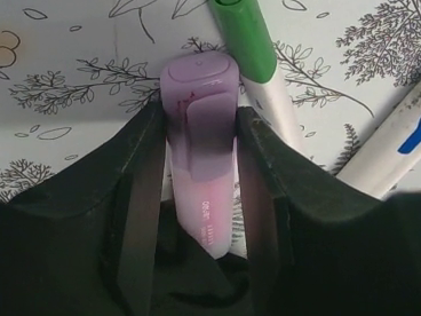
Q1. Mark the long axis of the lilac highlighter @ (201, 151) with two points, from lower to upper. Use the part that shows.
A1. (207, 258) and (197, 52)

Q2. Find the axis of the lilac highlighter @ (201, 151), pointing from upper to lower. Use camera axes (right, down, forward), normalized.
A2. x=0.02, y=0.61, z=0.79

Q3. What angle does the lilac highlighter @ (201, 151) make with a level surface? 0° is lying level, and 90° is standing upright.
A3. 2 deg

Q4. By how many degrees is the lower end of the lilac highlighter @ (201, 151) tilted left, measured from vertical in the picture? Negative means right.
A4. -3

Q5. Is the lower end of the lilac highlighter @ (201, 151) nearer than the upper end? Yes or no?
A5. no

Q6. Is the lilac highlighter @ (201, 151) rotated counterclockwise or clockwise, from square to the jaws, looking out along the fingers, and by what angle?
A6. counterclockwise by 2 deg

